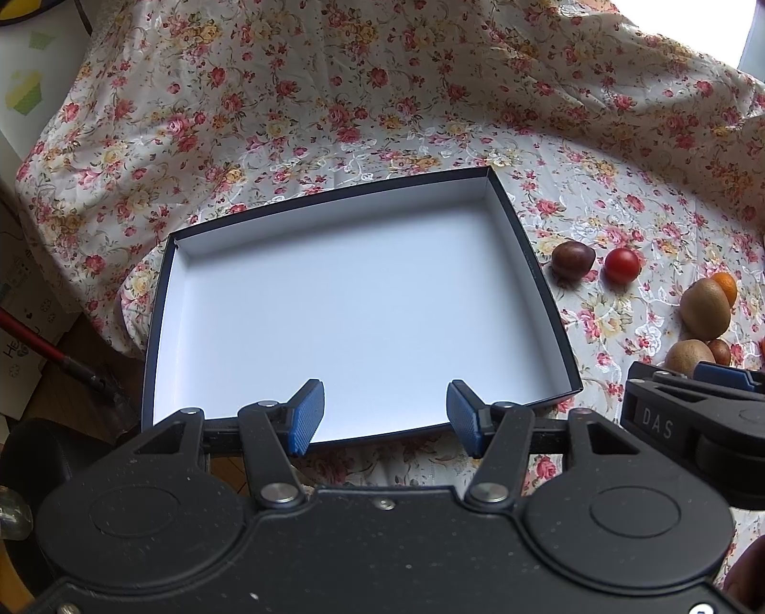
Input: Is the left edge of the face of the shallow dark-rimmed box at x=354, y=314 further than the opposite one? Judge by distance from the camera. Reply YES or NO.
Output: YES
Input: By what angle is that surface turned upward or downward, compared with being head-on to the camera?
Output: upward by 27 deg
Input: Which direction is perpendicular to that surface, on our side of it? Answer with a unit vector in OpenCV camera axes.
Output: (-0.11, -0.46, -0.88)
